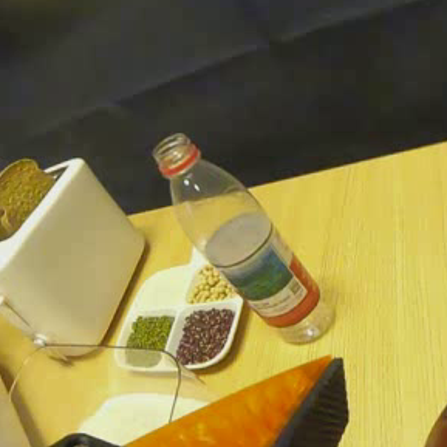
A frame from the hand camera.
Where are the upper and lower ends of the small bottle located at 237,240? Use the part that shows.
164,140 and 320,335
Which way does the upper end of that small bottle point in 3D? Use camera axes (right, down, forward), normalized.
x=-0.53, y=-0.75, z=-0.39
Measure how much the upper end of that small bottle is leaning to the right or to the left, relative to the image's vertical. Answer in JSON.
{"direction": "left", "degrees": 39}
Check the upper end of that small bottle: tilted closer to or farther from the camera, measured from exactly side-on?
Closer.
